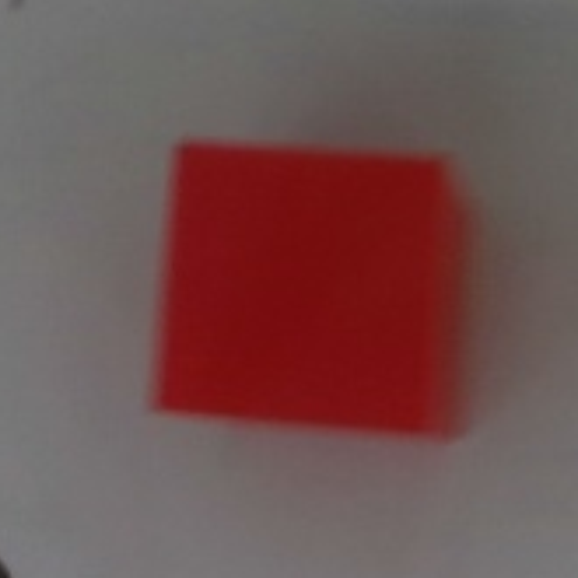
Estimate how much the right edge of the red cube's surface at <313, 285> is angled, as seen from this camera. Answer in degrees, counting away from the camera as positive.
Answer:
-9
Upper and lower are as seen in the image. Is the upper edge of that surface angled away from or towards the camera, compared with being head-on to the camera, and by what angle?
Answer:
towards by 2°
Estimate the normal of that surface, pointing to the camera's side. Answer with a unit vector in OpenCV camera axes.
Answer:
[-0.17, 0.03, -0.99]
